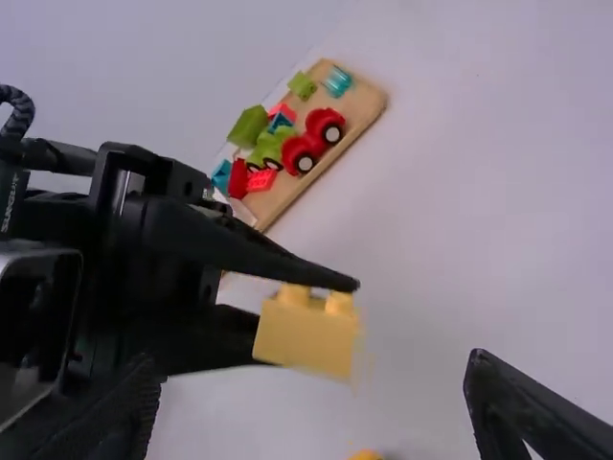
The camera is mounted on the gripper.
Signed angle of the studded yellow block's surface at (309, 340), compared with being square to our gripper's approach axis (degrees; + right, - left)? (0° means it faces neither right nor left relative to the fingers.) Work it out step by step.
Normal (right, down, forward): [-0.07, 0.02, -1.00]
Fingers: [0.01, -0.43, 0.90]
Result: -4
